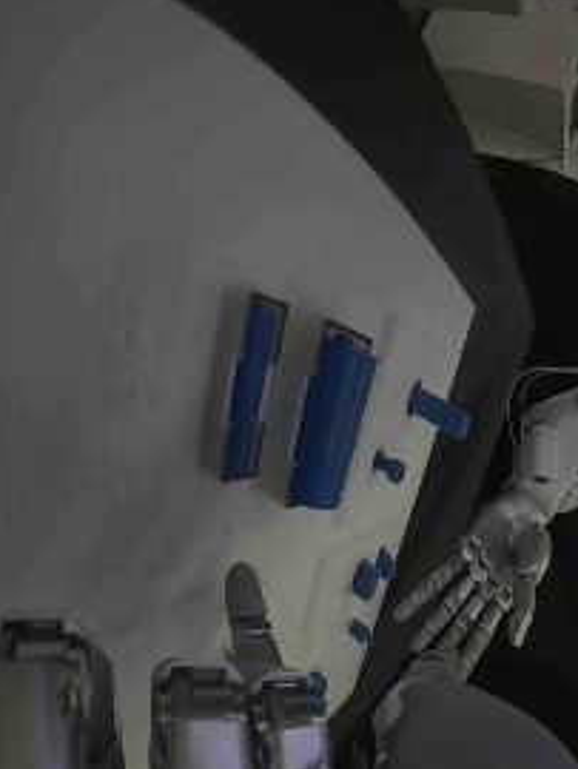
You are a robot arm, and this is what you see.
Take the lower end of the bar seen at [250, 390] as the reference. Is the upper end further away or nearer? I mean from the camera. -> nearer
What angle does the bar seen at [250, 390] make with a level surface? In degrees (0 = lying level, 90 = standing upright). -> 3°
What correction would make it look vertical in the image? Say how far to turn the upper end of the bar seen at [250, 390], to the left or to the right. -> turn it 10° left
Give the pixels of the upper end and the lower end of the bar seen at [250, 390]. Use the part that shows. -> [269, 296] and [235, 482]
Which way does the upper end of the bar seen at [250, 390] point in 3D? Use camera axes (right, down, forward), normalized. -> x=0.25, y=-0.96, z=-0.16
